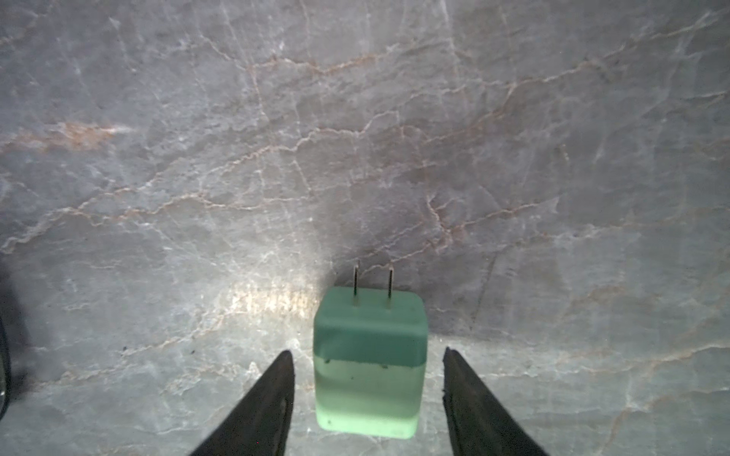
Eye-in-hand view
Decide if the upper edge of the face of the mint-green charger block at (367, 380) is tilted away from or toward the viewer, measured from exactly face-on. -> Toward
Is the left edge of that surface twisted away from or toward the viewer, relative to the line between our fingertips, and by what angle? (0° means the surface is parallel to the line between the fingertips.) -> Away by 3 degrees
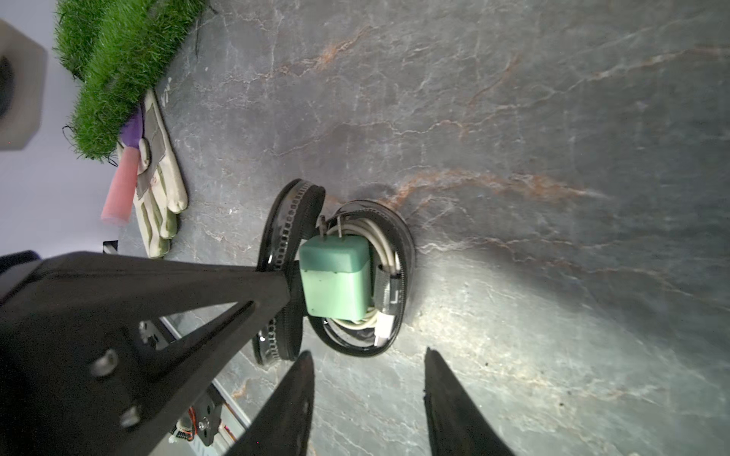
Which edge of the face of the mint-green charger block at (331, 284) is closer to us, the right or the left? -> Right
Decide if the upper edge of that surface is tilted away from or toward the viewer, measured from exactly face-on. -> Toward
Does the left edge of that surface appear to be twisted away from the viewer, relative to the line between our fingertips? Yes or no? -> Yes
